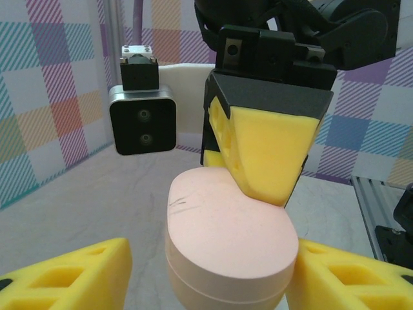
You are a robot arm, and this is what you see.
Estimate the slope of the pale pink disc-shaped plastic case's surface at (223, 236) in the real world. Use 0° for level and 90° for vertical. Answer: 4 degrees
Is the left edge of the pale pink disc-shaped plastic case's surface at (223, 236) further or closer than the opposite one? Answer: closer
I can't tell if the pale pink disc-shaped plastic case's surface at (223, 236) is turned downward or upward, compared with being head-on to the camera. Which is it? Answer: upward
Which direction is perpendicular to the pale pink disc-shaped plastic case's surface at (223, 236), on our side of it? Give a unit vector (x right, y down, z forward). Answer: (0.09, -0.86, -0.51)
